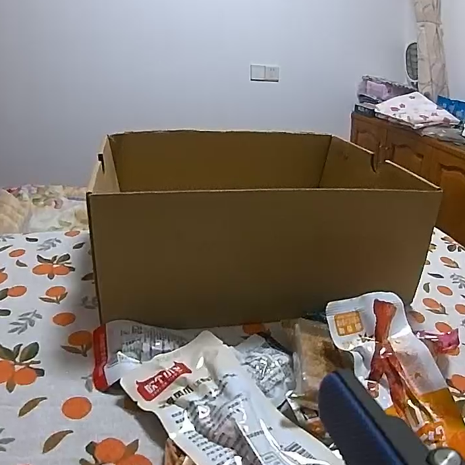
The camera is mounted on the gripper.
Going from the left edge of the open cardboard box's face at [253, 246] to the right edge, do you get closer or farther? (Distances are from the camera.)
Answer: Farther
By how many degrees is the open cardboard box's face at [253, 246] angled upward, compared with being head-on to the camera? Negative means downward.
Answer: -30
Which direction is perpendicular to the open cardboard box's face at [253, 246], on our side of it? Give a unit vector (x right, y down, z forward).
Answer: [0.23, 0.45, -0.86]
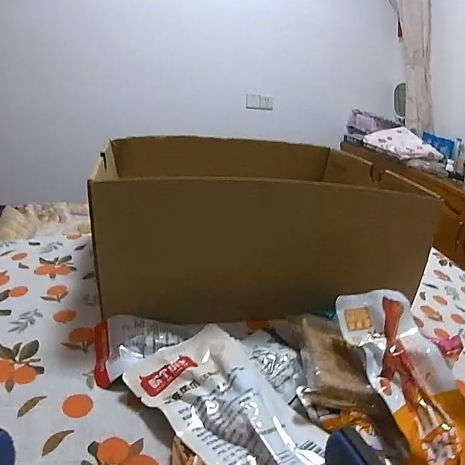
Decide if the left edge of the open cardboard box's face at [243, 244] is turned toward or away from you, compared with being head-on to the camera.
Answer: Toward
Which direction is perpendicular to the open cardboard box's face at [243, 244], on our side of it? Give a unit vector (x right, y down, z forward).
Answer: [0.24, 0.41, -0.88]
